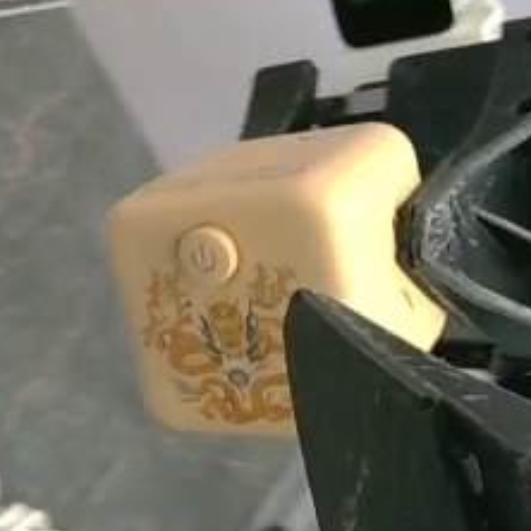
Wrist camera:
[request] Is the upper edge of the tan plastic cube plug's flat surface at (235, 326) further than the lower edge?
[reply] No.
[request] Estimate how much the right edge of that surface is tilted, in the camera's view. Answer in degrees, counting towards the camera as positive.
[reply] 23
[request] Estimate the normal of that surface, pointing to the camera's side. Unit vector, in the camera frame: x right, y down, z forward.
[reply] [-0.33, 0.32, -0.89]
